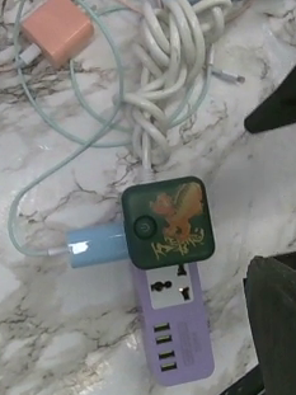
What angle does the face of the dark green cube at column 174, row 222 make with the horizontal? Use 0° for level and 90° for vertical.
9 degrees
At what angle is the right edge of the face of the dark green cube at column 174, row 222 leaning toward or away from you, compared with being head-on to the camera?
4 degrees away
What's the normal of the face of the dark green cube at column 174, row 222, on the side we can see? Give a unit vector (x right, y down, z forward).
(0.01, -0.03, -1.00)
